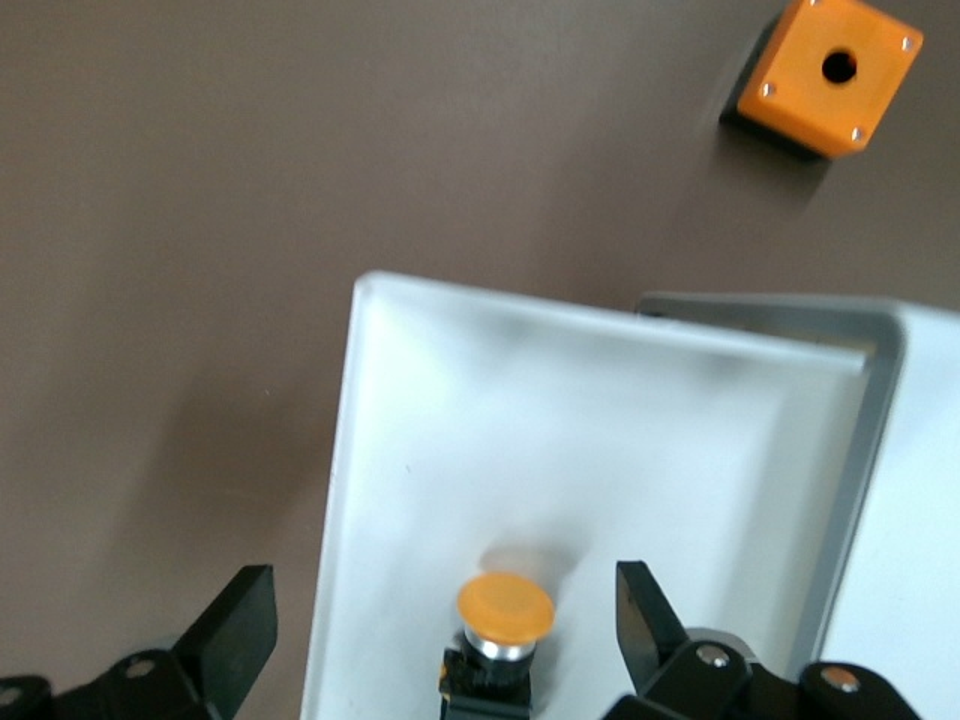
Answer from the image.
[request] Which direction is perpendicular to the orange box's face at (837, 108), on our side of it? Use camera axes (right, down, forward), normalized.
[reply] [-0.02, 0.16, -0.99]
